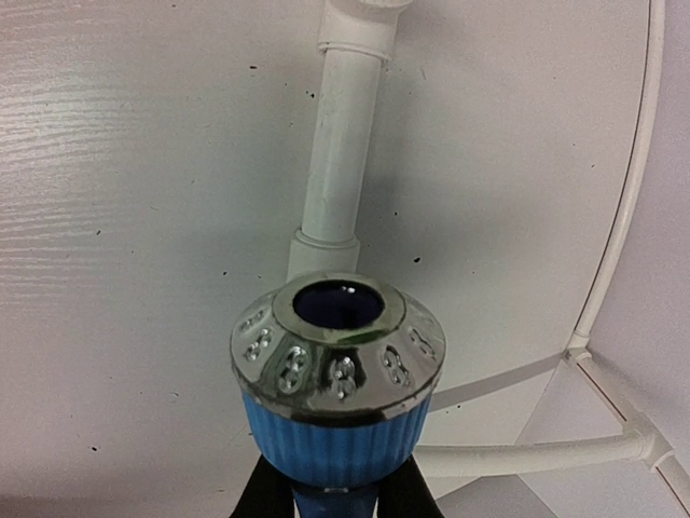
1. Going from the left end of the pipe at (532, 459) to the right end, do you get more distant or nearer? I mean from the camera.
More distant
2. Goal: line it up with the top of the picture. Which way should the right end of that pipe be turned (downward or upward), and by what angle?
Turn it 6 degrees downward
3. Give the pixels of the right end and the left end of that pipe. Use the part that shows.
(649, 439) and (414, 464)
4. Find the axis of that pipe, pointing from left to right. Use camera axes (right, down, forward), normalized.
(0.99, 0.14, 0.09)
